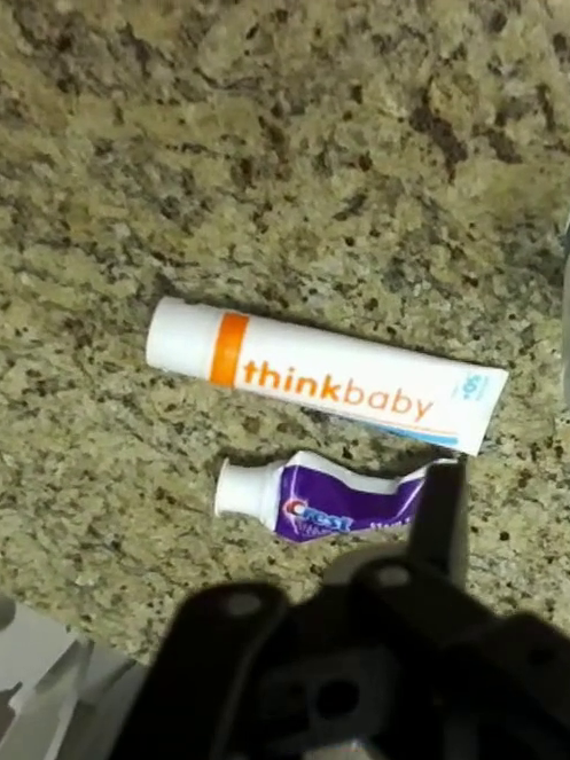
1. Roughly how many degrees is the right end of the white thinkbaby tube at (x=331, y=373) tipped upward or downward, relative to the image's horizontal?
15 degrees down.
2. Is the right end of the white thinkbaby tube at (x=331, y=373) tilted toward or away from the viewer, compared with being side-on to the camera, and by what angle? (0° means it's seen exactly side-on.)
4 degrees away.
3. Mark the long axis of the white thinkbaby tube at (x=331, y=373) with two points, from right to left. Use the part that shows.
(x=496, y=417) and (x=149, y=325)
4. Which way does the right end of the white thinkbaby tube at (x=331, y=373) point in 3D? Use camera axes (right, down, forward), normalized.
(0.97, 0.26, 0.02)
